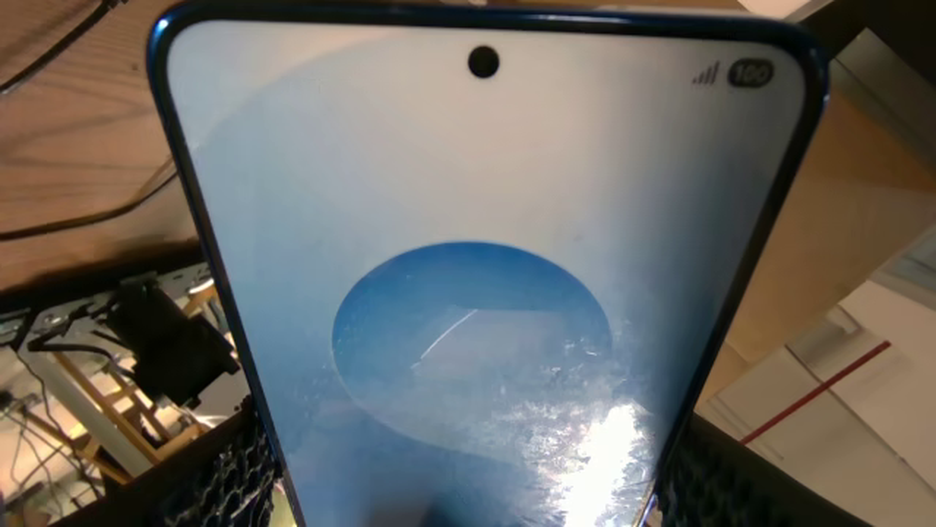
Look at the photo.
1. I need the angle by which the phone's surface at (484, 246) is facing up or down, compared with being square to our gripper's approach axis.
3° down
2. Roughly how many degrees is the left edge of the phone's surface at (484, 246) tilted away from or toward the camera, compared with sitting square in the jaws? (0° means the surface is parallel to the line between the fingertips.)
2° away from the camera
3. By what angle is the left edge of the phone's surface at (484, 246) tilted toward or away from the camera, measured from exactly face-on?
1° away from the camera
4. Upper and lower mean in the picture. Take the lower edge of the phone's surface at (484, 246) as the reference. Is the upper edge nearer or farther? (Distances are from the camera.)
nearer
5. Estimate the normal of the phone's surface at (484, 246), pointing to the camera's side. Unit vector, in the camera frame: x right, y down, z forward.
x=-0.05, y=0.49, z=-0.87
